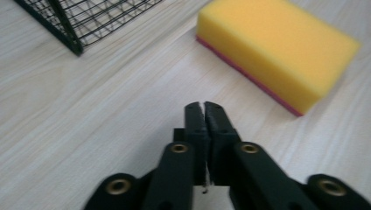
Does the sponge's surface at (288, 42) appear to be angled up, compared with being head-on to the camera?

yes

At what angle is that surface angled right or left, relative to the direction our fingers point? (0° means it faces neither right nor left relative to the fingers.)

right by 5 degrees

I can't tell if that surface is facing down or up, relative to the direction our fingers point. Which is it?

up

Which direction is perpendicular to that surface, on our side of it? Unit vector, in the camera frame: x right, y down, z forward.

[0.06, -0.44, -0.90]

